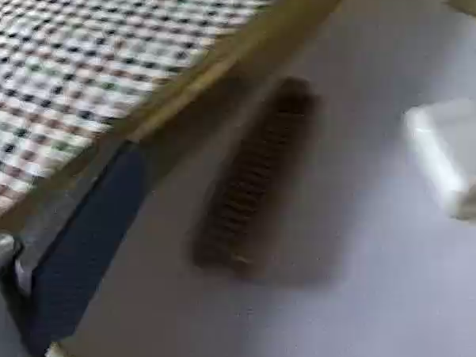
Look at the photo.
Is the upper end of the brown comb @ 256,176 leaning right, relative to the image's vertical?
Yes.

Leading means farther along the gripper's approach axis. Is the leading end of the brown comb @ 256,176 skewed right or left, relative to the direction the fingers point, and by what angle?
Right by 15°.

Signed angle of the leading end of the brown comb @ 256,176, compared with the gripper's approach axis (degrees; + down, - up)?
-18

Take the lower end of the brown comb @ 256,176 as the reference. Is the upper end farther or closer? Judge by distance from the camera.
Farther.

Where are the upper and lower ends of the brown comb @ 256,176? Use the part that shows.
300,79 and 212,273

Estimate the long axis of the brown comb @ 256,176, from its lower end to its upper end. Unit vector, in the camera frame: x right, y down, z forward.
x=0.37, y=-0.77, z=0.52

